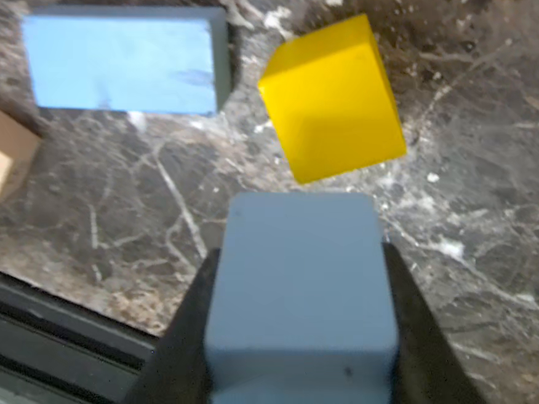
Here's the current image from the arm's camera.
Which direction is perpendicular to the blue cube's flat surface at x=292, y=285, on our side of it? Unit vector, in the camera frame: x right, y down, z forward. x=-0.04, y=-0.70, z=-0.72
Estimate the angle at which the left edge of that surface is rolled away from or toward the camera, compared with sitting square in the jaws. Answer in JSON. {"direction": "none", "degrees": 0}
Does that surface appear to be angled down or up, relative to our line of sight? up
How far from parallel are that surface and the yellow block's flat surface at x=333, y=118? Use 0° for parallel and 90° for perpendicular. 81°
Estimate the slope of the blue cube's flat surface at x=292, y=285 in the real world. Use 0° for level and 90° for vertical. 81°
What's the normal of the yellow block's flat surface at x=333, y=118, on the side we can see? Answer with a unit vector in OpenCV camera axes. x=-0.18, y=0.59, z=-0.79
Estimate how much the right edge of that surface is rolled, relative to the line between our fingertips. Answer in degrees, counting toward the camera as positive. 6
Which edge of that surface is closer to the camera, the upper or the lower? upper
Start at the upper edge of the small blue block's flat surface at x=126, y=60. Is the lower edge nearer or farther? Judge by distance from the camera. farther
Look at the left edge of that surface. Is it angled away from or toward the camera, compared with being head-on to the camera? away
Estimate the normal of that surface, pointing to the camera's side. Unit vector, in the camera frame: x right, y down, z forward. x=-0.19, y=0.59, z=-0.78
